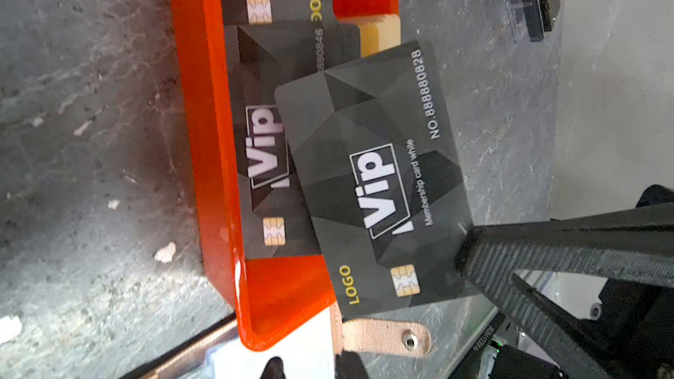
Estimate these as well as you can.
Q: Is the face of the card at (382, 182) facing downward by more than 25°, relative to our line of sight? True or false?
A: false
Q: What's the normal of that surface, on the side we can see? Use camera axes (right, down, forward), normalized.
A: [-0.01, 0.26, -0.96]
